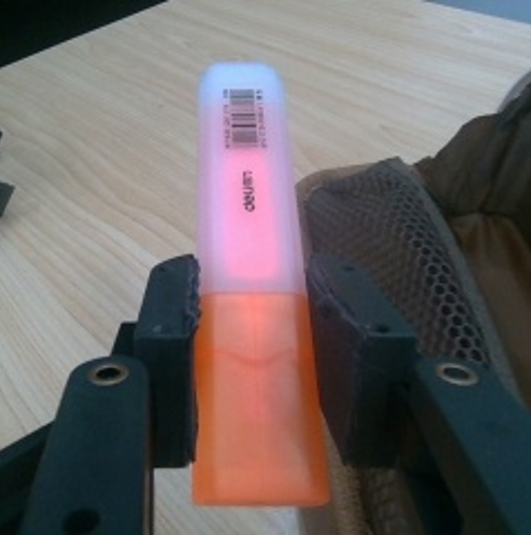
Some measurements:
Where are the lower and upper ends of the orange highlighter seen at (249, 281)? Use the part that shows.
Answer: (259, 506) and (239, 61)
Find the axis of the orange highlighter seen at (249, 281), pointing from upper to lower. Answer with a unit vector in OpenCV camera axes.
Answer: x=0.06, y=0.87, z=-0.48
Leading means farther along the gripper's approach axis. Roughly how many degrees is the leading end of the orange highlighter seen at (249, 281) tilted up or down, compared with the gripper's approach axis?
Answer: 43 deg up
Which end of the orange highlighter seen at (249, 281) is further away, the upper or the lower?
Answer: upper
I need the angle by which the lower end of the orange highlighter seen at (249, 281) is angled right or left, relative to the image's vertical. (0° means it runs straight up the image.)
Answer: 3 deg right
